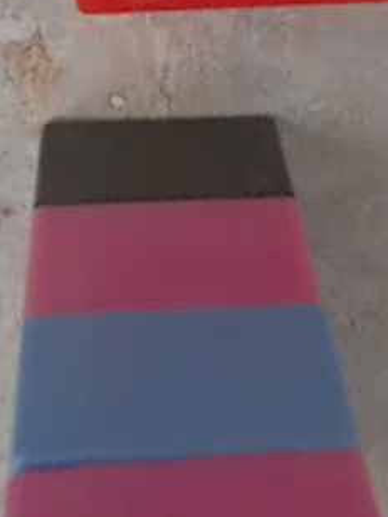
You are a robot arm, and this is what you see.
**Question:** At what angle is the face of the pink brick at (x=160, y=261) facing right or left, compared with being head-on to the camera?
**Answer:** 1° left

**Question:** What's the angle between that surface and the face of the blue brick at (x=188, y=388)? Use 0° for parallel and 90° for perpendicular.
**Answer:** 2°

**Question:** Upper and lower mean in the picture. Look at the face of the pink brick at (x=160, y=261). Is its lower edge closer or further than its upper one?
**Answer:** Closer

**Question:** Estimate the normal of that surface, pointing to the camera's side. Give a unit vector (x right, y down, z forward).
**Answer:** x=0.00, y=-0.80, z=-0.61

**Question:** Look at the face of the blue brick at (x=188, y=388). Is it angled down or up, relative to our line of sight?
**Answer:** Up

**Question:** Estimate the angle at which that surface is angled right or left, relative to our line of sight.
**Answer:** 1° left

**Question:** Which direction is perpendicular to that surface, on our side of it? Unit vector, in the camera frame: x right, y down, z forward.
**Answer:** x=-0.01, y=-0.81, z=-0.58

